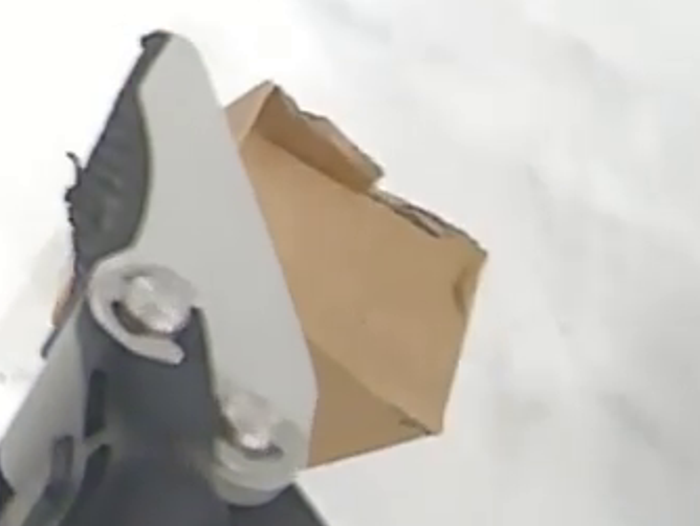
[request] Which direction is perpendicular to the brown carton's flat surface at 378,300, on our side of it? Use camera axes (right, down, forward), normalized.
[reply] (0.71, -0.21, -0.67)
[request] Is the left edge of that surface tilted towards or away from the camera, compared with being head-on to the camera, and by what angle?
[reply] 48° towards the camera
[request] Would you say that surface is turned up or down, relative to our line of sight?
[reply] up
